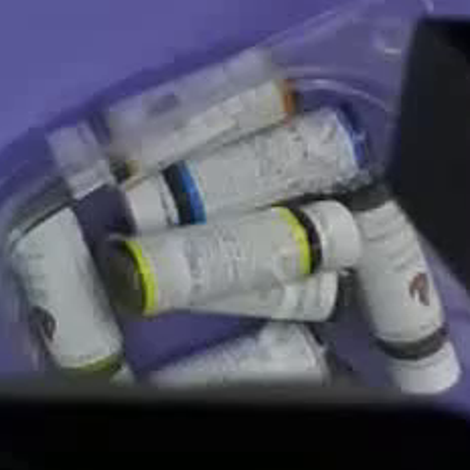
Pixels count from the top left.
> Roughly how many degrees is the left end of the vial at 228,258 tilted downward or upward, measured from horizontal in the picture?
Down by 13°.
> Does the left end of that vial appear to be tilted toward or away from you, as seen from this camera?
Toward.
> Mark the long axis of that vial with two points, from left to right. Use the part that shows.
102,287 and 358,228
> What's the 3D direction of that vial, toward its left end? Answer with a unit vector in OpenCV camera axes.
[-0.84, 0.23, -0.49]
